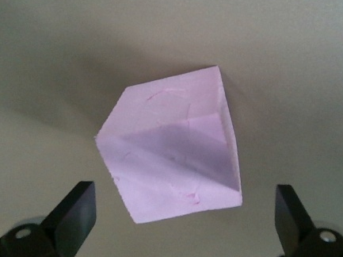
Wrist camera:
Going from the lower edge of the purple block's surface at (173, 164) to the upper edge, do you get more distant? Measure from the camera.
Nope
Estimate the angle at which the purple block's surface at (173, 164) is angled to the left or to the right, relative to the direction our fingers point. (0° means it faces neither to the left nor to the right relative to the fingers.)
0 deg
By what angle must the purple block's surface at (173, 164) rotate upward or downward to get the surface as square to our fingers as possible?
Turn it 19 deg up
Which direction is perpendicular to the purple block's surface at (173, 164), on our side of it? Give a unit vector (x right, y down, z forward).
x=-0.10, y=0.54, z=-0.84
